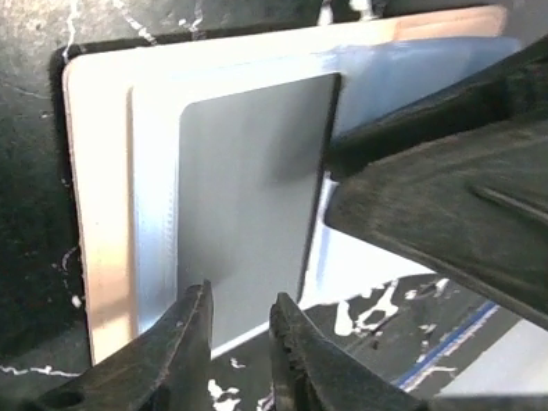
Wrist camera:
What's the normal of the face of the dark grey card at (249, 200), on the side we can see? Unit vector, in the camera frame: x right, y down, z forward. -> (0.62, 0.45, -0.64)
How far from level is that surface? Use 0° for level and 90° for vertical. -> 1°
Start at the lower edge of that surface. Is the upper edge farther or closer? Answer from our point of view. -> closer
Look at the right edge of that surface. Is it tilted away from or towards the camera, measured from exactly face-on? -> away
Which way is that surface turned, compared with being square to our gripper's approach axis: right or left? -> right
